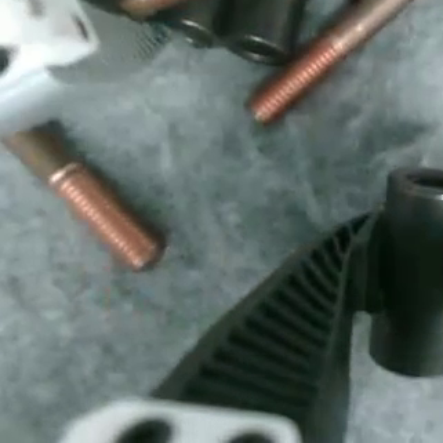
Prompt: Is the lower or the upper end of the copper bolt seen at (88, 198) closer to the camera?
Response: Lower.

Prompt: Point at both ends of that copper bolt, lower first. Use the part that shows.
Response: (152, 265) and (21, 127)

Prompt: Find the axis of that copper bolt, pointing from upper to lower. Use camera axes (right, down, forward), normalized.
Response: x=0.67, y=0.72, z=-0.21

